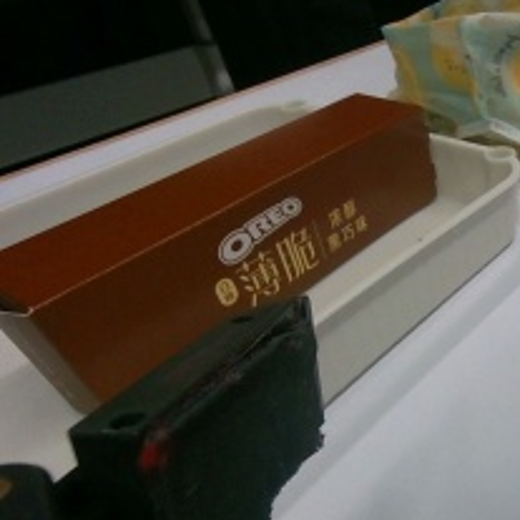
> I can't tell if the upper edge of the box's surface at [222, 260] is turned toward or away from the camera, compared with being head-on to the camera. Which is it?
Toward
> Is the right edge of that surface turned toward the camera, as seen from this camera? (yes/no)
No
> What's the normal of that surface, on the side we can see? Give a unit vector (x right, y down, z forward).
x=0.56, y=0.27, z=-0.79
